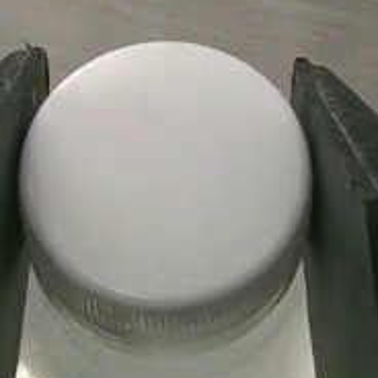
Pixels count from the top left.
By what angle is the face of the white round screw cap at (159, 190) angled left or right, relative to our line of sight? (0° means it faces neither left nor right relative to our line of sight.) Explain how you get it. Normal (right, down, forward): [-0.04, -0.37, -0.93]
Result: left by 4°
